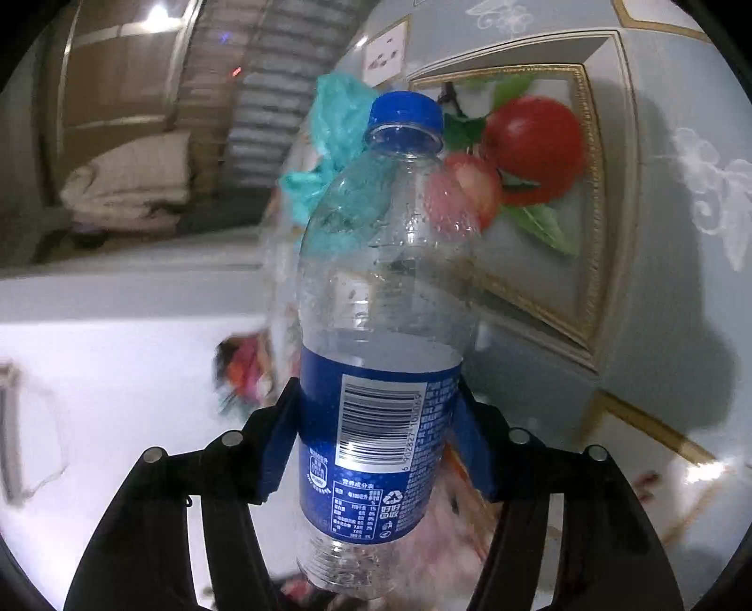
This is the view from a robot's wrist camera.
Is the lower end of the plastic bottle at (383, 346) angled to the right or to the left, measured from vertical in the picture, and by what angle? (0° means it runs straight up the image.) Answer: Left by 6°.
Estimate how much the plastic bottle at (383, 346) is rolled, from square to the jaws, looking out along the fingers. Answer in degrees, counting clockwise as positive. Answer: 6
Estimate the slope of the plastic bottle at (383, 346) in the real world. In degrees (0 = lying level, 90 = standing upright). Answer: 8°.
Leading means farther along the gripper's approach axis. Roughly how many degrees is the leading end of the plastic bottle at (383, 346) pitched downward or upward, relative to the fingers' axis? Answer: Up by 74°.
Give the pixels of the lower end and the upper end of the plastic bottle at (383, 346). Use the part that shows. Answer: (352, 597) and (406, 91)
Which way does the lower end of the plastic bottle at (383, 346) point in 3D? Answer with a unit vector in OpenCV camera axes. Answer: (-0.10, 0.99, -0.04)
